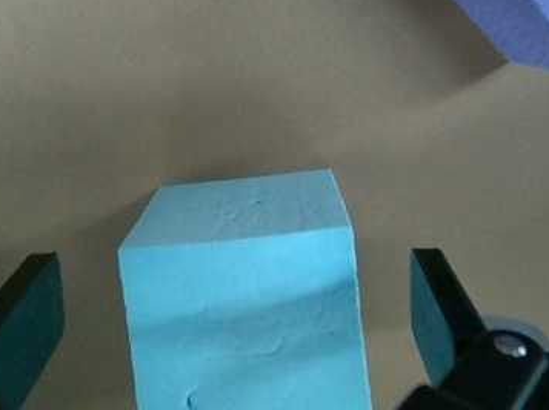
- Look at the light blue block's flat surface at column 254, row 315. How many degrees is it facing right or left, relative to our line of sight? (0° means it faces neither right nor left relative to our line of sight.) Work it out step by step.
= Normal (right, down, forward): [0.00, 0.26, -0.97]
Result: 2° left
